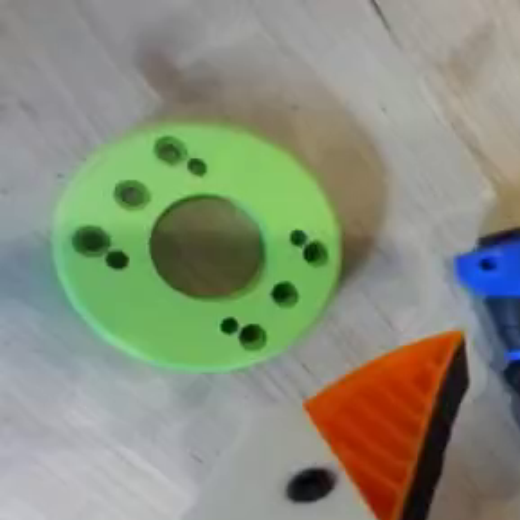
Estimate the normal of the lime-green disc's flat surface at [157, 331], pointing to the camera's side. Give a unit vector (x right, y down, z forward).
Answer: (0.17, 0.01, -0.99)
